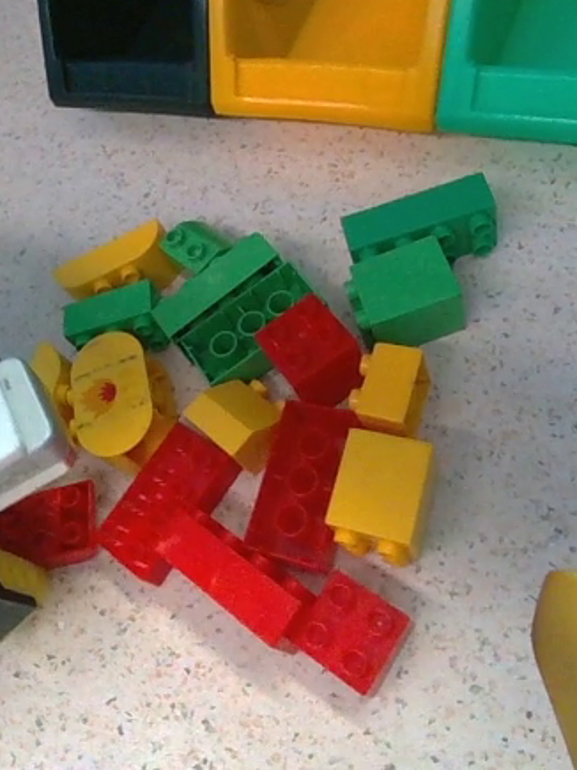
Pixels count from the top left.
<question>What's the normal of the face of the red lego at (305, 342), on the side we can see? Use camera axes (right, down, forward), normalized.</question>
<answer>[-0.29, -0.33, -0.90]</answer>
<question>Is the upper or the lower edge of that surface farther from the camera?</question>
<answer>upper</answer>
